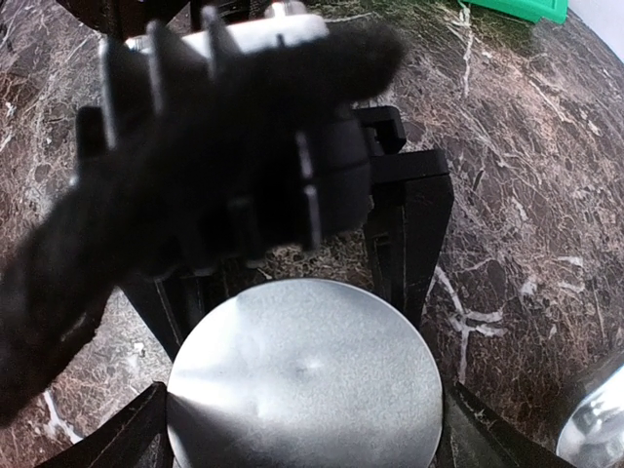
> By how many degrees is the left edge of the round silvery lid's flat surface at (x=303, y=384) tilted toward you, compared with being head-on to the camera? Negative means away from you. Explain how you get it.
Normal (right, down, forward): x=0.01, y=-0.46, z=-0.89
Result: 0
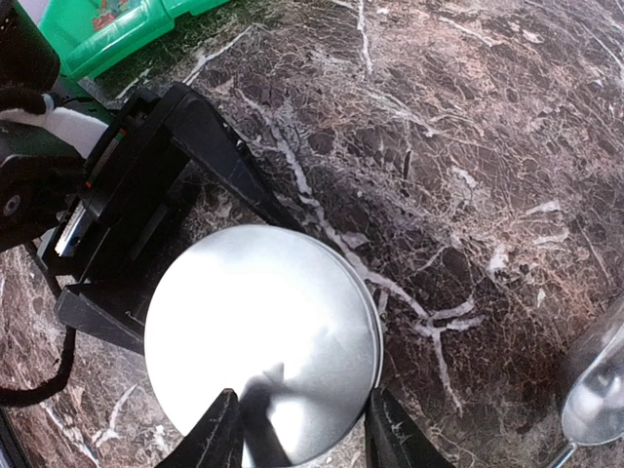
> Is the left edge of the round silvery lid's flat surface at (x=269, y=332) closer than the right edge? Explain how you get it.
Normal (right, down, forward): x=-0.24, y=-0.26, z=-0.94
Result: No.
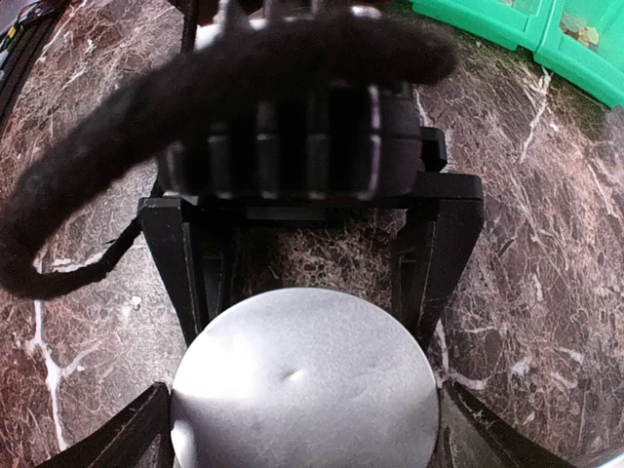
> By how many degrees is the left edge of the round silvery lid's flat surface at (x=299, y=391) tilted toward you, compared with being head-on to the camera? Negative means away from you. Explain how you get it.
Normal (right, down, forward): x=0.03, y=-0.34, z=-0.94
Result: 0
